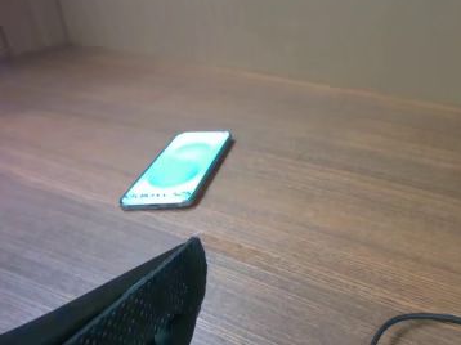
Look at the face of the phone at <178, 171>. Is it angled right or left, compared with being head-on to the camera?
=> left
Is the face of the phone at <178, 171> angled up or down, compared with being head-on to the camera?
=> up
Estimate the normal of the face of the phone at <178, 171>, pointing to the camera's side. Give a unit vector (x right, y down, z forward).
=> (-0.18, -0.83, -0.52)
